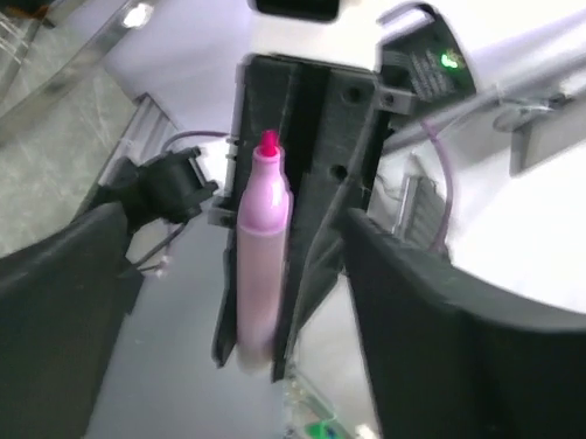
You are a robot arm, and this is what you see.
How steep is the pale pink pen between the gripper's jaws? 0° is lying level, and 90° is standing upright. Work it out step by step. Ends: upper 270,131; lower 252,370
Axis, lower to upper (right, down, forward): x=0.10, y=-0.80, z=-0.59
Up: x=0.87, y=-0.38, z=-0.32
Result: 35°
